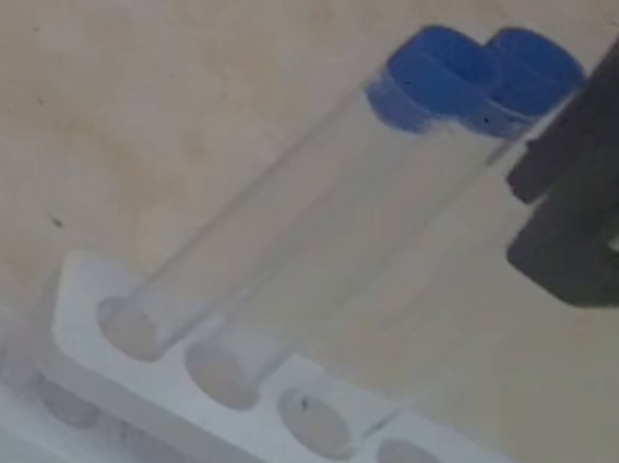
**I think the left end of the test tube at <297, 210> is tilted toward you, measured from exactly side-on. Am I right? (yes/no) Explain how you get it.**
Ends: left <127, 358>; right <483, 48>
Axis, right to left (right, down, forward): x=-0.54, y=0.55, z=0.64
Result: No.

